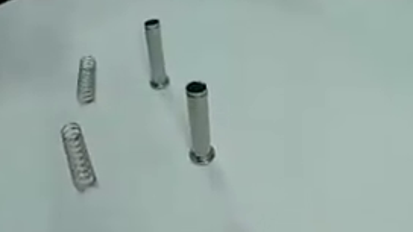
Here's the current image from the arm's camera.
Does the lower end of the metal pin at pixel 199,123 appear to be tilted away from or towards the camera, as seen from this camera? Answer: away from the camera
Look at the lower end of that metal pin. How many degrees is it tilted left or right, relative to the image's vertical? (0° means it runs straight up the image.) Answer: right by 5°
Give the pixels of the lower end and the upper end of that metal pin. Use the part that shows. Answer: 203,164 and 196,82
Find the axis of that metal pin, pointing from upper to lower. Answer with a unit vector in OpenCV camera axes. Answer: x=0.05, y=0.76, z=0.65
